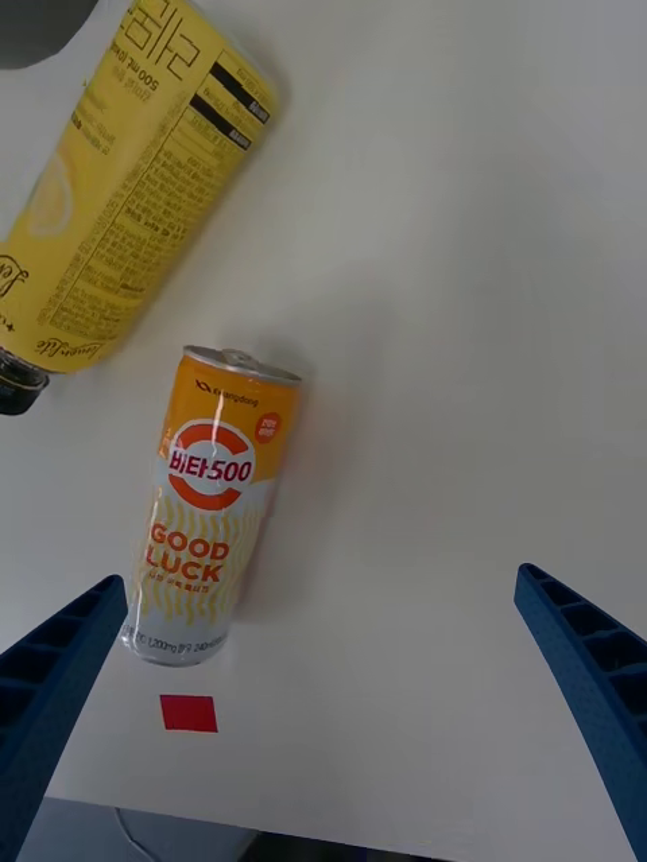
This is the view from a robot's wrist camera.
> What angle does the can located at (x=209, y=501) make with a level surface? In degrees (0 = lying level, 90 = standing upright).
0°
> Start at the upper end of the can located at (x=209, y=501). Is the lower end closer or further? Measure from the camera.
Further
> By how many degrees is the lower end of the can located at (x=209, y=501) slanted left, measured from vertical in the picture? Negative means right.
14
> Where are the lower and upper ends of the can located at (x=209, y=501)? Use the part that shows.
(x=169, y=665) and (x=246, y=353)
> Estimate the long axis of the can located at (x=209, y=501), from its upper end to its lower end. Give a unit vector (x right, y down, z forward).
[-0.27, 0.95, 0.16]
